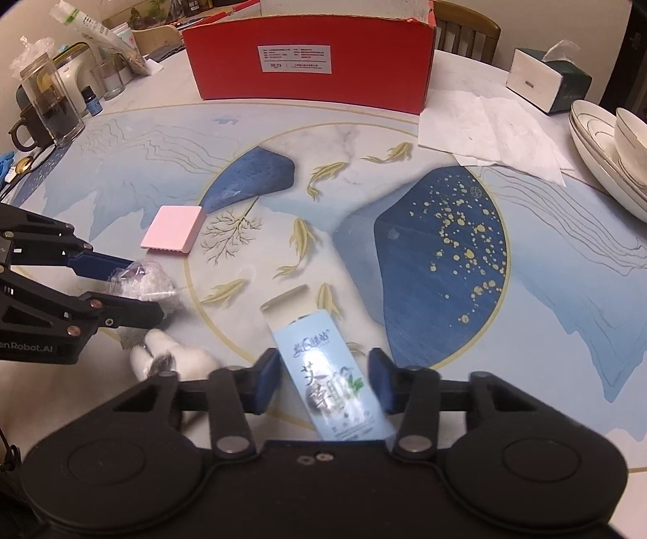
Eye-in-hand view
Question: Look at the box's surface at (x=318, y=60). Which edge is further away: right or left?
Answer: Left

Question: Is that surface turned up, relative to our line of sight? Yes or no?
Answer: No

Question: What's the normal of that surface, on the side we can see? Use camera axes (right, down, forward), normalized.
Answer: [-0.28, 0.85, -0.44]

